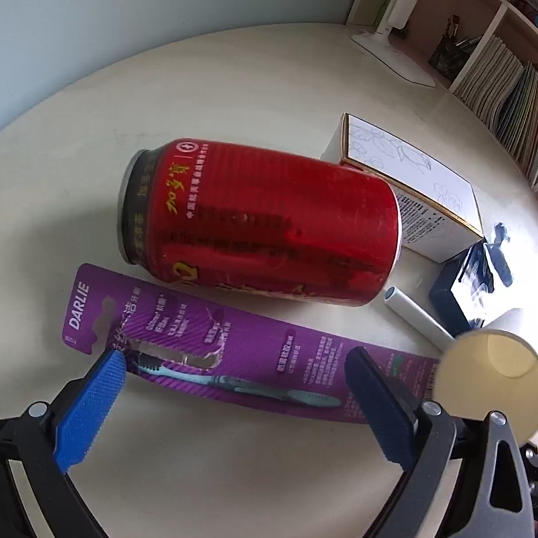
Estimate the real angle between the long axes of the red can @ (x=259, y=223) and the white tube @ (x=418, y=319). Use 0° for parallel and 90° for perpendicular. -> 26 deg.
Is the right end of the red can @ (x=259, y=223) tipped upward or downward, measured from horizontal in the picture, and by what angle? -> 10 deg down.
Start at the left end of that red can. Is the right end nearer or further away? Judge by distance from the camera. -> Further away.
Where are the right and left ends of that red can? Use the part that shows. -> (x=398, y=254) and (x=117, y=203)
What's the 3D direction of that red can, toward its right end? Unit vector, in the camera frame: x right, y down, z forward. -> (0.97, 0.16, 0.18)
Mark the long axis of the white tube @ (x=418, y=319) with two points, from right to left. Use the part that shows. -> (x=449, y=347) and (x=385, y=291)
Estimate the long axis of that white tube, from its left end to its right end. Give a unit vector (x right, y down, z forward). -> (0.83, 0.56, 0.03)
